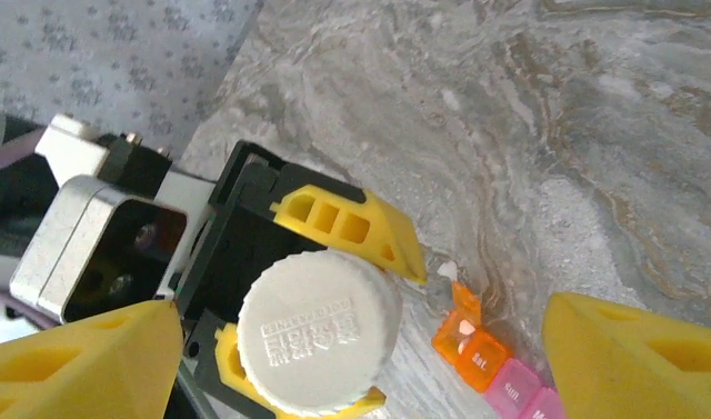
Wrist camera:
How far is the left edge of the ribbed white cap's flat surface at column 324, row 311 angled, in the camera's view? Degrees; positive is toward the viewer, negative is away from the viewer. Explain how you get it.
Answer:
Normal (right, down, forward): x=-0.13, y=-0.14, z=-0.98
Result: -11
